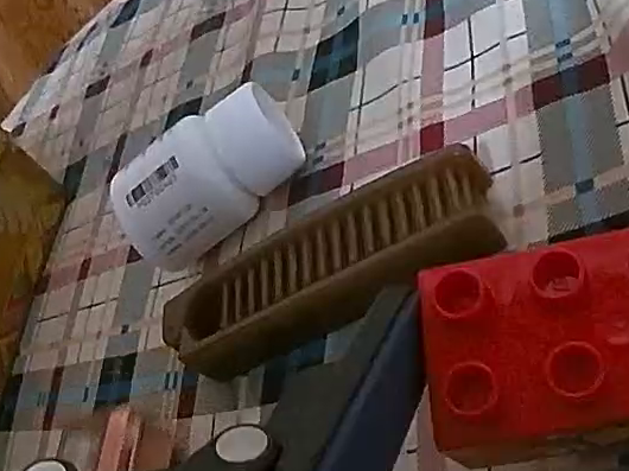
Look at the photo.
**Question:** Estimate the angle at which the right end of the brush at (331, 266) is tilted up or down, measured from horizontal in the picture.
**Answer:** 30 degrees up

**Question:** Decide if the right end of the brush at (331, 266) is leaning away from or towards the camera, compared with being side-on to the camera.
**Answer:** Towards the camera

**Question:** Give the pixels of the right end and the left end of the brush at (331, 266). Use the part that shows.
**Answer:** (490, 173) and (175, 357)

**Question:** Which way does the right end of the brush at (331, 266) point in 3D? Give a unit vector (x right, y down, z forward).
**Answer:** (0.78, -0.47, -0.41)

